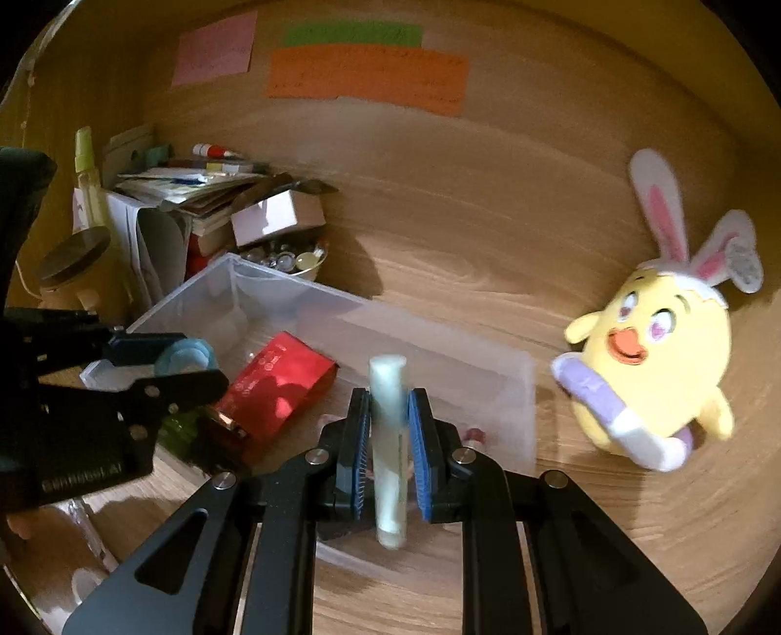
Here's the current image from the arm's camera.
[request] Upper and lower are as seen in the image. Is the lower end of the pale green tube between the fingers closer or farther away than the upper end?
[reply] farther away
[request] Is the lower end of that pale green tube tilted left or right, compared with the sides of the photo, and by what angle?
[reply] right by 2 degrees
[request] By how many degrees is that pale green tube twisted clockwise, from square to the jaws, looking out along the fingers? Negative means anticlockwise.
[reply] -2
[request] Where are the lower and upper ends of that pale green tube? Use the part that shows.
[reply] 394,549 and 387,354
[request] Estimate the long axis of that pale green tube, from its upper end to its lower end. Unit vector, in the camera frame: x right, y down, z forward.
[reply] x=0.03, y=0.99, z=0.13
